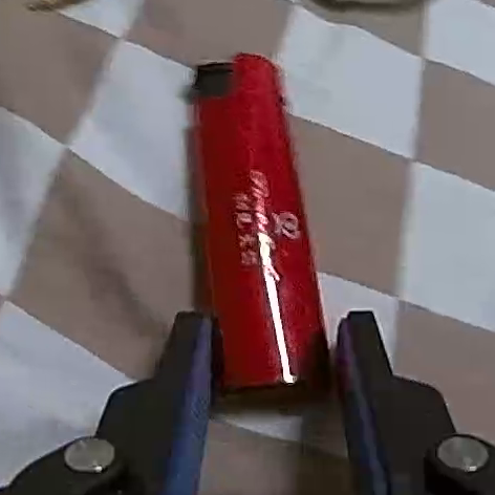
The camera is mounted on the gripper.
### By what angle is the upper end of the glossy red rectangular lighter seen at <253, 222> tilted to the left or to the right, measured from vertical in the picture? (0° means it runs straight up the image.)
8 deg left

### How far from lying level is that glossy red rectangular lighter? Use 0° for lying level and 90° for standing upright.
5 deg

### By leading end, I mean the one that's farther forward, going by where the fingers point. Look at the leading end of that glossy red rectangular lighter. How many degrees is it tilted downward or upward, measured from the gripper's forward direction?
39 deg up

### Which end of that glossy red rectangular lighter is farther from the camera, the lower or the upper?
upper

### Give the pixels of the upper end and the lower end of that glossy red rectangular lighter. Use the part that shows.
<230, 56> and <276, 388>

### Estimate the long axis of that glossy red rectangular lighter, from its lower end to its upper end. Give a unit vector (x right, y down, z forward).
(-0.11, -0.87, 0.48)

